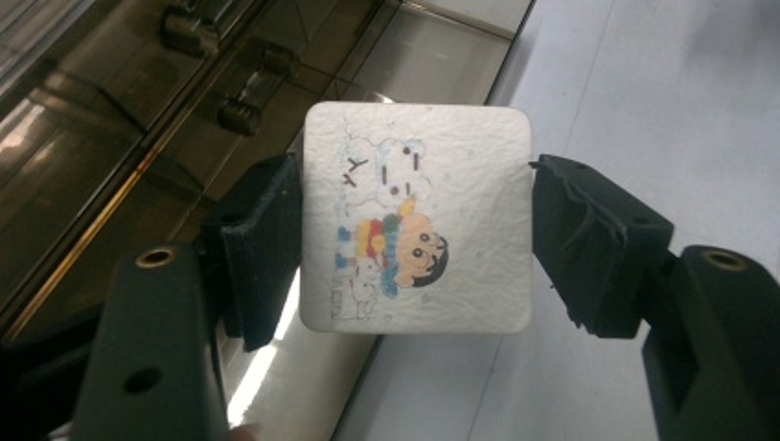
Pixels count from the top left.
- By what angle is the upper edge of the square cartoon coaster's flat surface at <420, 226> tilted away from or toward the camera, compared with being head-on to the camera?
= away from the camera by 7°
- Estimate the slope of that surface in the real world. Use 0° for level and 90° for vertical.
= 14°
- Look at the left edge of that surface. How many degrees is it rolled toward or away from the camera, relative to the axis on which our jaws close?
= toward the camera by 1°
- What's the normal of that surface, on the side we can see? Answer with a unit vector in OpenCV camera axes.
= [0.02, -0.13, -0.99]
